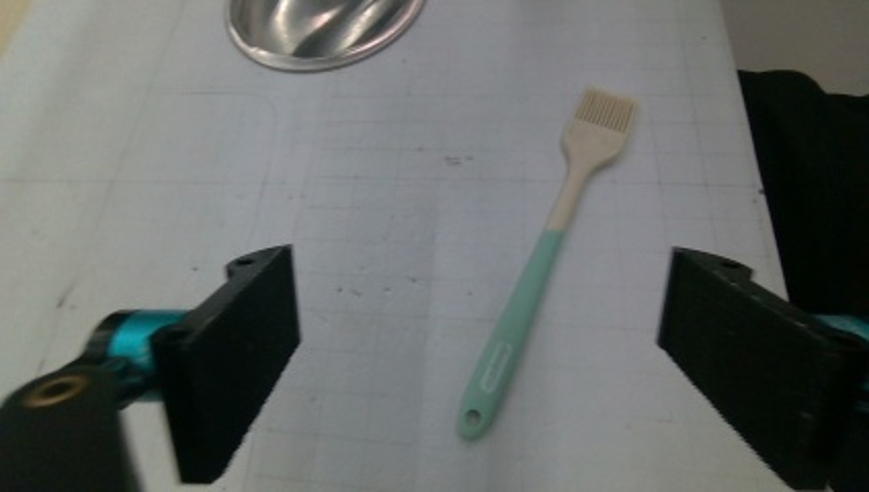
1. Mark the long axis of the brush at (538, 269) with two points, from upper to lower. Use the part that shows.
(612, 93) and (465, 439)
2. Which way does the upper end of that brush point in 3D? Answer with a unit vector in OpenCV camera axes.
[0.44, -0.85, 0.30]
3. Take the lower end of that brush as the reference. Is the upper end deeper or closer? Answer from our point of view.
deeper
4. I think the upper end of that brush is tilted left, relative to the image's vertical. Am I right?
no
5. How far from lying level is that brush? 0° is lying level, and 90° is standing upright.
1°
